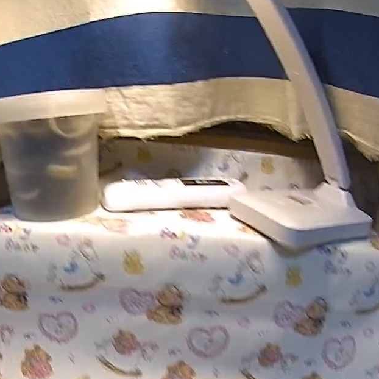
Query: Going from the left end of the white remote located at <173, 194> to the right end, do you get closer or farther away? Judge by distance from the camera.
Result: Farther away
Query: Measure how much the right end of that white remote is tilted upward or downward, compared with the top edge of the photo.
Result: 1 degree upward
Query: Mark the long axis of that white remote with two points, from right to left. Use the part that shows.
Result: <245, 195> and <101, 197>
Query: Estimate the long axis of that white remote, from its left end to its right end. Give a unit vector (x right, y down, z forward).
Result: x=0.97, y=-0.04, z=0.25
